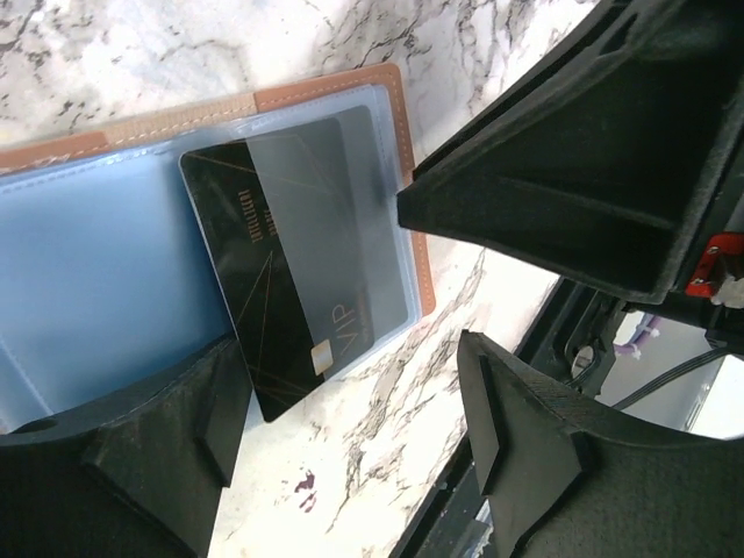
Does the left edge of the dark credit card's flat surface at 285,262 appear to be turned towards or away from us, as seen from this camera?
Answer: Towards.
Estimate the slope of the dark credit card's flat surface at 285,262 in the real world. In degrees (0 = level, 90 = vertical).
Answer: 4°.
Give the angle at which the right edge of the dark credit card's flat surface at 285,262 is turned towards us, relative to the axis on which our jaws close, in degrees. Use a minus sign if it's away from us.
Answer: -43
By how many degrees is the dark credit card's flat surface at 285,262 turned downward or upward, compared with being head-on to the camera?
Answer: Down by 12°.
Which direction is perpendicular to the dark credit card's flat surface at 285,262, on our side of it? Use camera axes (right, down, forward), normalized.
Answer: x=0.67, y=0.20, z=-0.71
